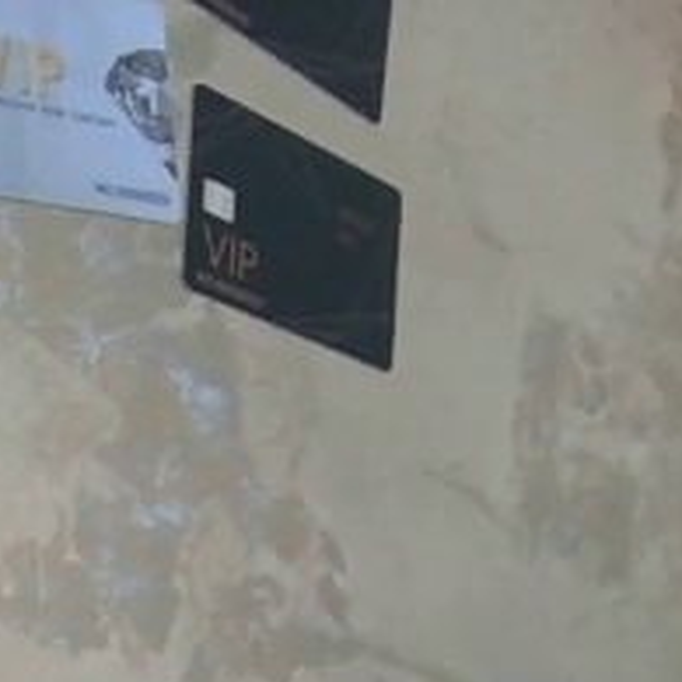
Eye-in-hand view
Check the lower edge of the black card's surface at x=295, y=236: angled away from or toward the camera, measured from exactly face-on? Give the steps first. Normal (right, down, forward): [0.78, -0.24, -0.57]
Result: toward
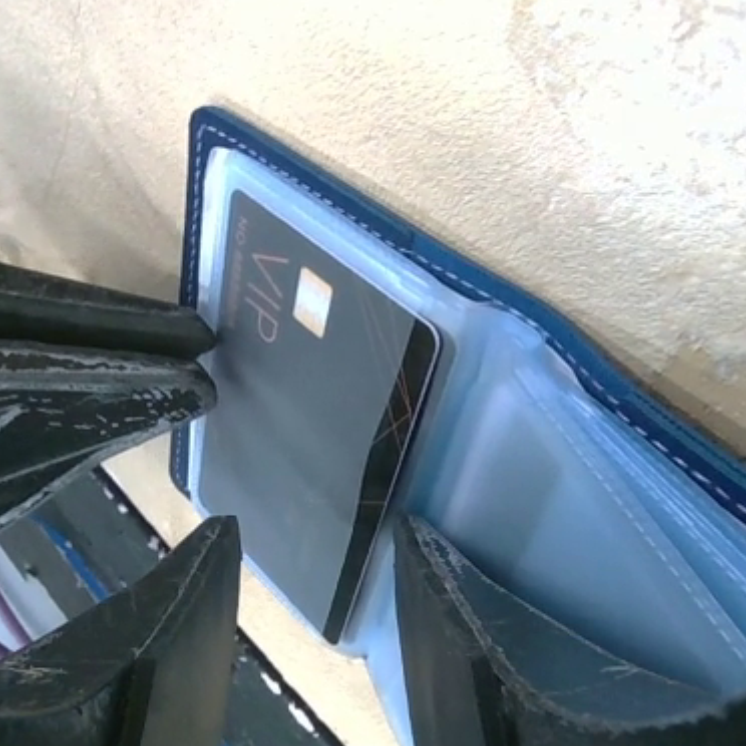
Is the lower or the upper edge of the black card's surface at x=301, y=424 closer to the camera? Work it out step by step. Normal (right, down, forward): [-0.70, 0.29, -0.65]
Result: upper
